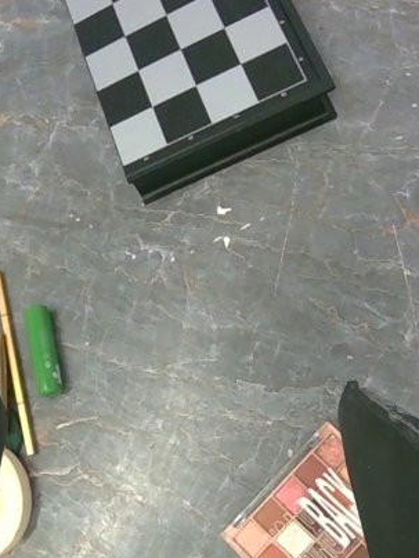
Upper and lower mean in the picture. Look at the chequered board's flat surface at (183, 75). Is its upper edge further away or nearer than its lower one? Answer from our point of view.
Further away.
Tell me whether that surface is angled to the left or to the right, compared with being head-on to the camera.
To the left.
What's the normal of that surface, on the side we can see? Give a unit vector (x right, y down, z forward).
(-0.23, -0.31, -0.92)
